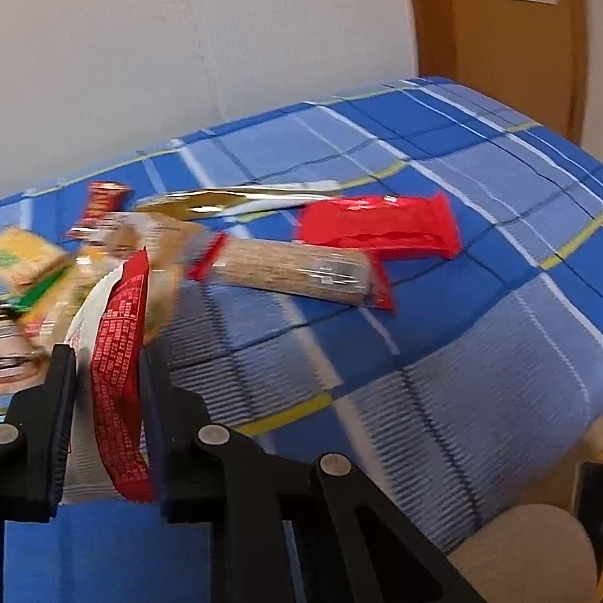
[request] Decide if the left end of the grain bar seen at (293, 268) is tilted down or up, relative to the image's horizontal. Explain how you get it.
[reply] Ends: left (191, 252); right (393, 285)
Result: Up
